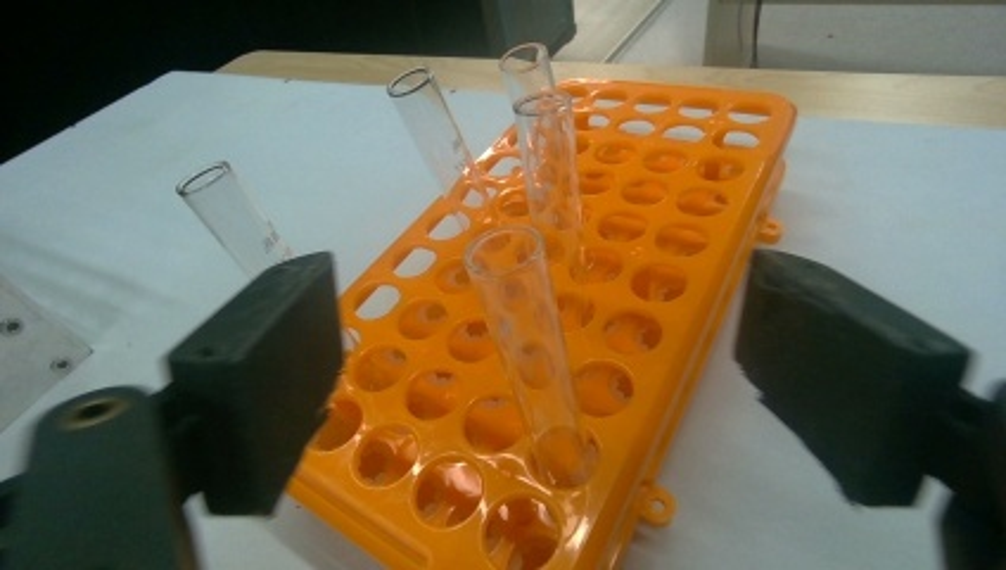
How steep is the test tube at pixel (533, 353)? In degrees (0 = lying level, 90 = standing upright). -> 81°.
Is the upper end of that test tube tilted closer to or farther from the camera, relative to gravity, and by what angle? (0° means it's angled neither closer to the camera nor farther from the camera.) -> 9° farther.
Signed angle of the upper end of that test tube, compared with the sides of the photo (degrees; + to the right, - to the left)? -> -15
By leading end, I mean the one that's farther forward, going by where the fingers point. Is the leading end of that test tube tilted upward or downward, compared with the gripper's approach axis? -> Down.
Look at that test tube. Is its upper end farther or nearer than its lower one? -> Nearer.
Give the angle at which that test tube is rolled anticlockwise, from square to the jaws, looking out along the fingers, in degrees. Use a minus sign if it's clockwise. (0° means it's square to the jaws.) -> 14
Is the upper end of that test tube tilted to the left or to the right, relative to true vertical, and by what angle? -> 2° left.
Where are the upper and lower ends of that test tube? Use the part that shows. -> (498, 227) and (570, 487)
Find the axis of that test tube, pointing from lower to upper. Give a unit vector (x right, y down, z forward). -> [-0.23, -0.78, -0.59]
